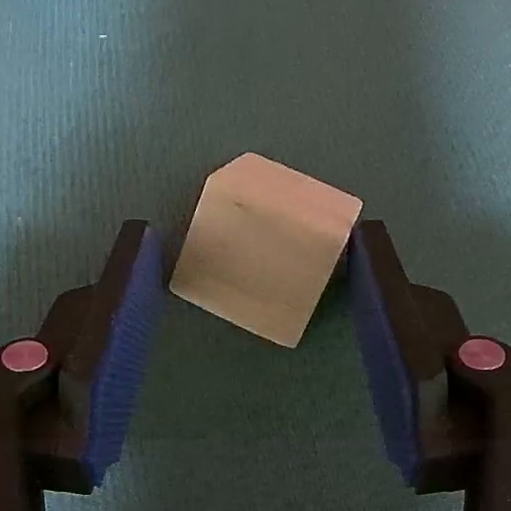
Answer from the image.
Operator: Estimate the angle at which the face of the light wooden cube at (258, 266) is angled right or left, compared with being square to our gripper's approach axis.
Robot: left by 19°
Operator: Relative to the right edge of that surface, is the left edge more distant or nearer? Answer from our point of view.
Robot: more distant
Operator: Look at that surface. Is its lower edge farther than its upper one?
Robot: yes
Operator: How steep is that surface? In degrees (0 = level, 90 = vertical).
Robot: 49°
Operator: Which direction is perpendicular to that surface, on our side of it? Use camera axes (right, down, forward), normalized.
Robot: (-0.31, 0.39, -0.86)
